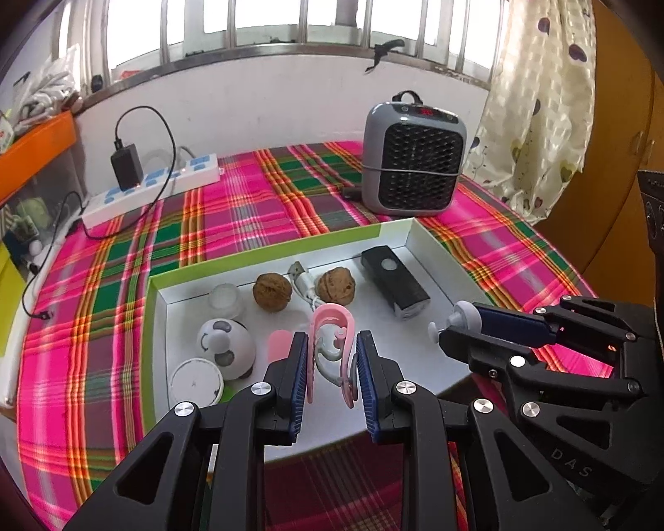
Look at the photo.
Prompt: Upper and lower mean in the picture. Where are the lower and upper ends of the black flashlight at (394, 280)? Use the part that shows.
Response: (418, 314) and (369, 246)

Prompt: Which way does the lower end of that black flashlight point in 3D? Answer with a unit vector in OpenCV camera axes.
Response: x=0.38, y=0.68, z=-0.63

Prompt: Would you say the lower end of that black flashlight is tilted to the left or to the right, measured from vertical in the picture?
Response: right

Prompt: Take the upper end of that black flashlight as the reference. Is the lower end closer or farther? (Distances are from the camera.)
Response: closer

